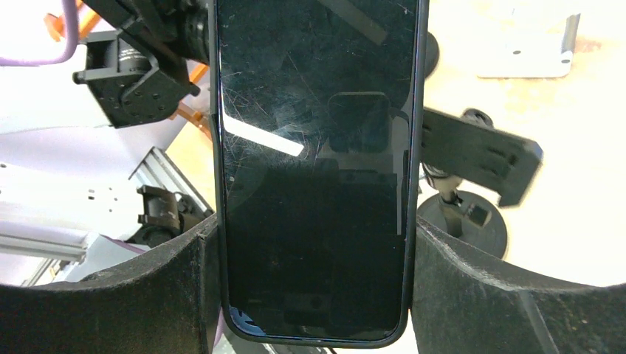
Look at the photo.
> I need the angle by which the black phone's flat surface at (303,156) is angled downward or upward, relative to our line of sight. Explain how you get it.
Normal (right, down, forward): (-0.04, 0.20, -0.98)
Result: Downward by 8 degrees.
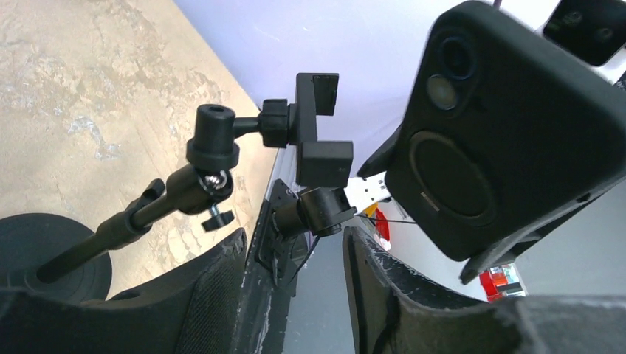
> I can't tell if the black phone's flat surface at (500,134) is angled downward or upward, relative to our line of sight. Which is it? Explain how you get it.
Normal (right, down, forward): (-0.81, 0.53, -0.24)
Result: Downward.
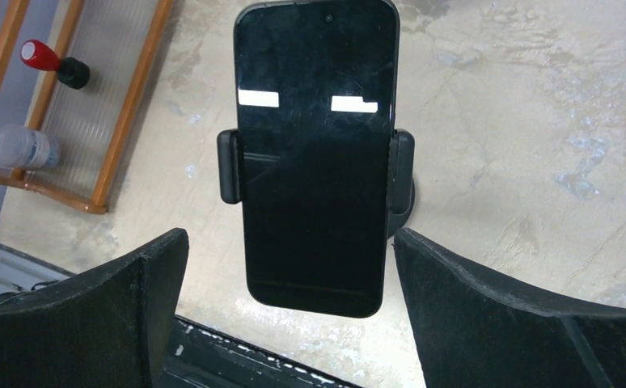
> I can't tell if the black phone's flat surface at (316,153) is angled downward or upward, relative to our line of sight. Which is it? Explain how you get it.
Normal (right, down, forward): (-0.19, 0.25, -0.95)
Result: Downward.
